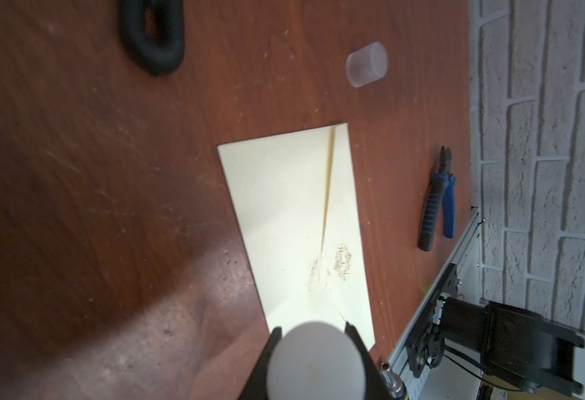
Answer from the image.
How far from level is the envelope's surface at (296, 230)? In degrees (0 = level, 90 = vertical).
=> 0 degrees
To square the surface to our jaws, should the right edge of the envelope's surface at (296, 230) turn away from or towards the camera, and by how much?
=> Turn it towards the camera by 42 degrees
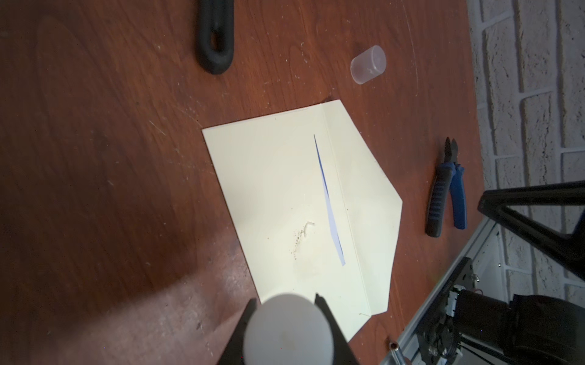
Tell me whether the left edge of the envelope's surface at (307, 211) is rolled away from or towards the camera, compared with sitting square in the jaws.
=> Towards the camera
